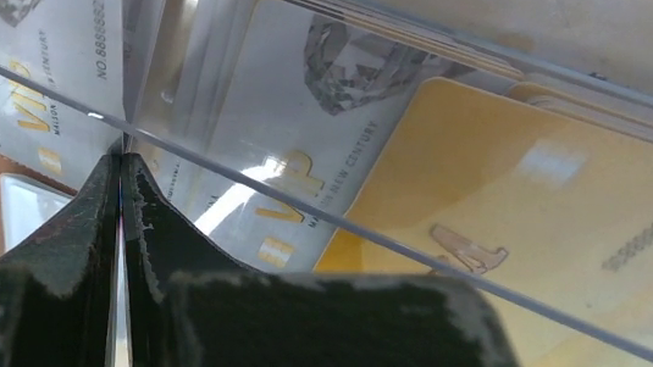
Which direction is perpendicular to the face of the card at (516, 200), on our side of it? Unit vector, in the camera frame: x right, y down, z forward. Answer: (-0.18, 0.65, -0.74)
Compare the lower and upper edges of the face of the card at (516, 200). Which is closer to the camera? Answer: Upper
